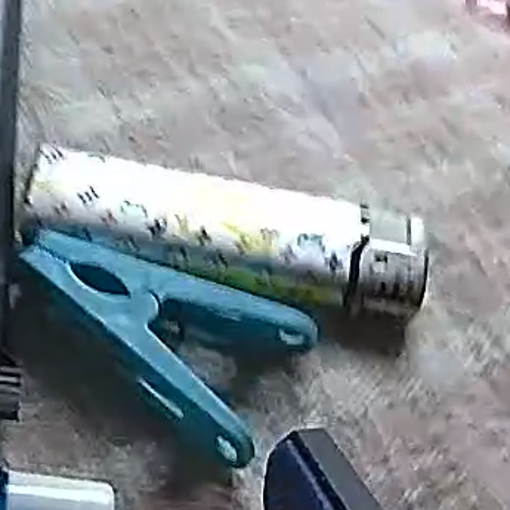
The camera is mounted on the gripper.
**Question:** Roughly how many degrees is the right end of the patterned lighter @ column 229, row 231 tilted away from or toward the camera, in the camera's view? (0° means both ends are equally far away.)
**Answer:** away from the camera by 4 degrees

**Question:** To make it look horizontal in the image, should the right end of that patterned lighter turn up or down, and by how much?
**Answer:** turn it up by 15 degrees

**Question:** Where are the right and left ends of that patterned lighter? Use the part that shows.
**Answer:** column 428, row 284 and column 27, row 180

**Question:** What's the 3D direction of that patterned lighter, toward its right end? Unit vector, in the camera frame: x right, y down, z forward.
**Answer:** [0.96, 0.25, 0.10]

